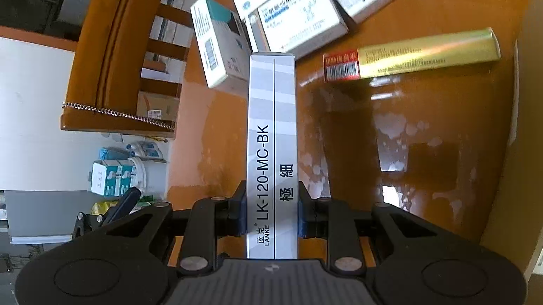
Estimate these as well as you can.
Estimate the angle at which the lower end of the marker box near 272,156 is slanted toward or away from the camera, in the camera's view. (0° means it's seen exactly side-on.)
Toward by 7 degrees
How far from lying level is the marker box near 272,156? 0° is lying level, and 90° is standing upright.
5 degrees
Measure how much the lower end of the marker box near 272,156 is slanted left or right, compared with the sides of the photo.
0 degrees
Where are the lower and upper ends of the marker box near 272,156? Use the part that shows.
272,259 and 271,53
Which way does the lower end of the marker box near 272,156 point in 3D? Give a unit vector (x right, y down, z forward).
(0.00, 0.99, -0.12)
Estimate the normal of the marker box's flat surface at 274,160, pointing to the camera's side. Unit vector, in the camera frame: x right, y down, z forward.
(0.04, -0.12, -0.99)
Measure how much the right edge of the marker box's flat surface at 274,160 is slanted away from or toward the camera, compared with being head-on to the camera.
Away by 3 degrees
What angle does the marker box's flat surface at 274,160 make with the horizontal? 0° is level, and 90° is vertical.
37 degrees
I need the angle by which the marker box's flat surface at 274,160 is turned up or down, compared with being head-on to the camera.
Up by 5 degrees
